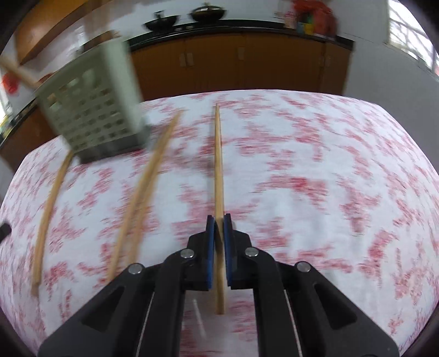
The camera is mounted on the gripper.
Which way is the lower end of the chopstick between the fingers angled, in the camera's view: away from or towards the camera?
Towards

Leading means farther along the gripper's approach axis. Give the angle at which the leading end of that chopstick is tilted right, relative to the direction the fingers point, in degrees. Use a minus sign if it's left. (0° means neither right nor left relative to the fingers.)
-1

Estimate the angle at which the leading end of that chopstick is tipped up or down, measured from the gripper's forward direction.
Up by 36 degrees

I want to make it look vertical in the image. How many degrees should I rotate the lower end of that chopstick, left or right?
Turn it left by 1 degree

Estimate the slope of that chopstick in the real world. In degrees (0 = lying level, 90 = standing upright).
0 degrees

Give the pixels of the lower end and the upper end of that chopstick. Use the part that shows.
<220, 314> and <217, 103>

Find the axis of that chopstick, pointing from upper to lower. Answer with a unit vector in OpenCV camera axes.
(0.02, 0.78, -0.63)

